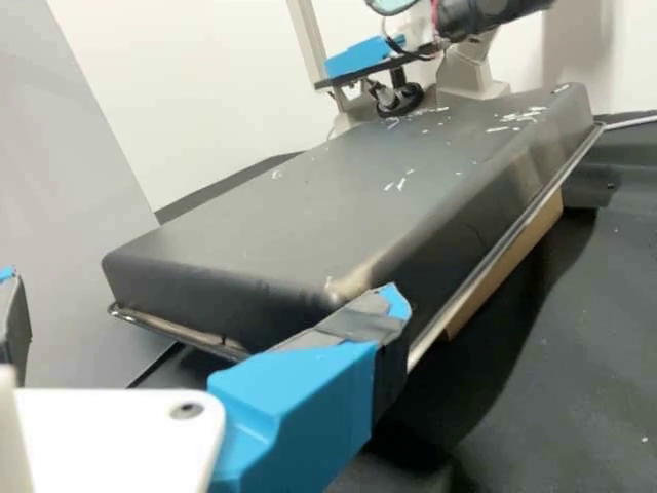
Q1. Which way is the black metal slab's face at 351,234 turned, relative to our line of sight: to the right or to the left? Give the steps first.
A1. Normal (right, down, forward): [-0.29, -0.88, -0.38]
Result: left

